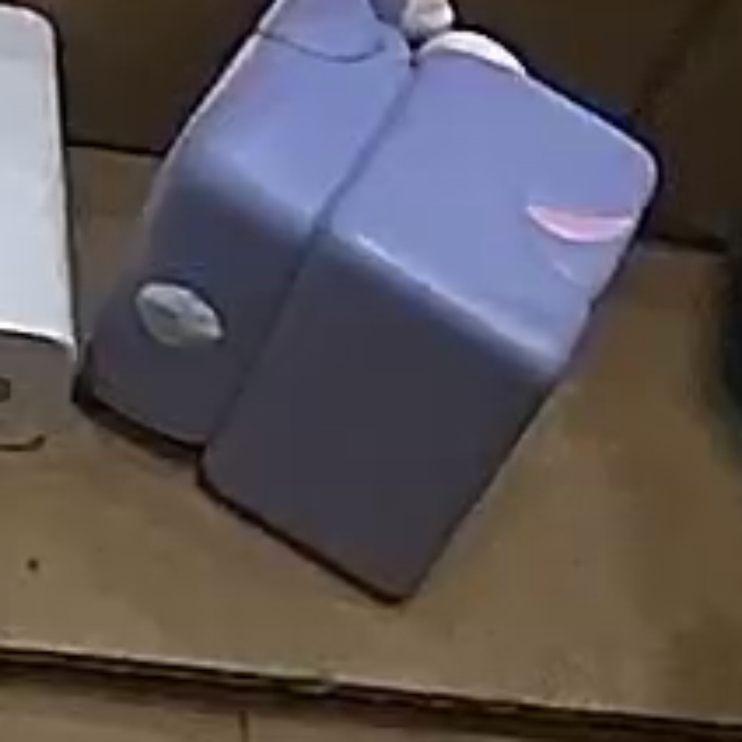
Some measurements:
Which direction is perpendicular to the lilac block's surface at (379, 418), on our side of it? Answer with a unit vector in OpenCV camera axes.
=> x=-0.33, y=0.61, z=-0.73
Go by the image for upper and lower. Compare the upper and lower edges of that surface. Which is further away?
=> Lower
